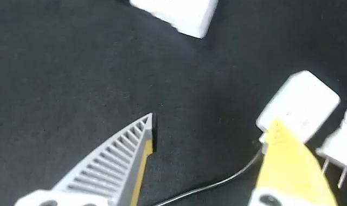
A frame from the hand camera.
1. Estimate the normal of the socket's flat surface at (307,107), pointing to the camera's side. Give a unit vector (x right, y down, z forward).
(-0.01, -0.10, -1.00)
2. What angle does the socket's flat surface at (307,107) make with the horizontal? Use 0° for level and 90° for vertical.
2 deg
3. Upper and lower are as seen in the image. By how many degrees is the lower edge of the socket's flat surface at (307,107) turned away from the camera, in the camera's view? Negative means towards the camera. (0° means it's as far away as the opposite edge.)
-6
